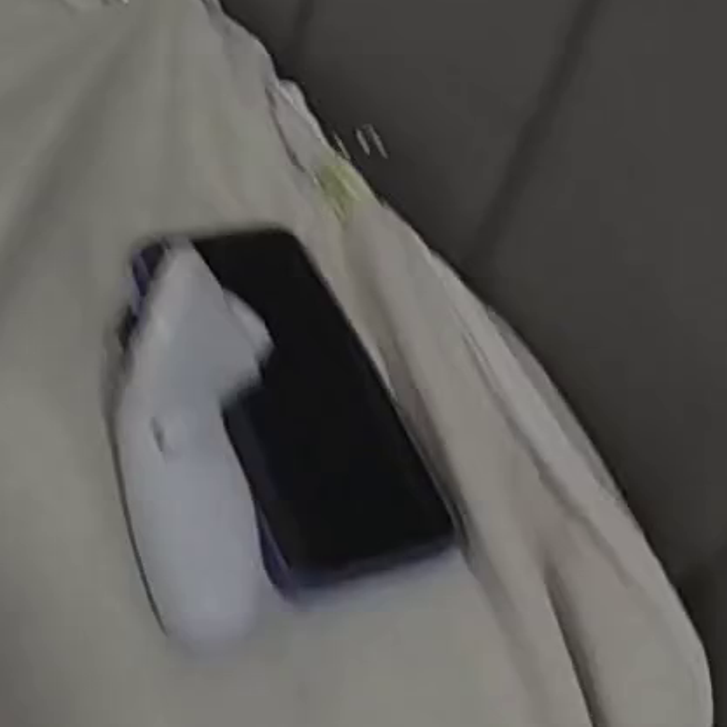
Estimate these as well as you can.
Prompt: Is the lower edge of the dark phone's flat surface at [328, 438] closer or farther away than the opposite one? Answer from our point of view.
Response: closer

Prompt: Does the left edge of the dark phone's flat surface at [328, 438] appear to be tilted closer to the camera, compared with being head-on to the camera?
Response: yes

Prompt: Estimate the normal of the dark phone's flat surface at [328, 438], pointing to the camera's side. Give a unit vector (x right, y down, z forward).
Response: [0.40, -0.64, -0.66]

